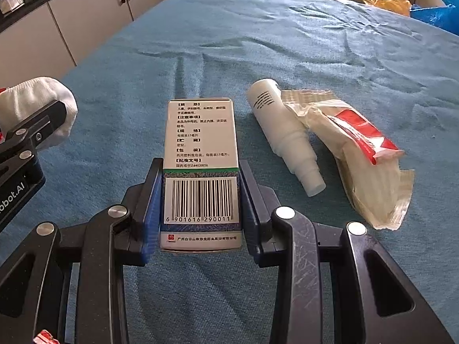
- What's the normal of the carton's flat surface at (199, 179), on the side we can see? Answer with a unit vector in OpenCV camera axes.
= (0.05, -0.33, -0.94)
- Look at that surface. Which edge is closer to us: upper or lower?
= the lower edge
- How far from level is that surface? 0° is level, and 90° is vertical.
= 12 degrees
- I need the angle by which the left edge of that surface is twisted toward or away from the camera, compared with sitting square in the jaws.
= away from the camera by 4 degrees
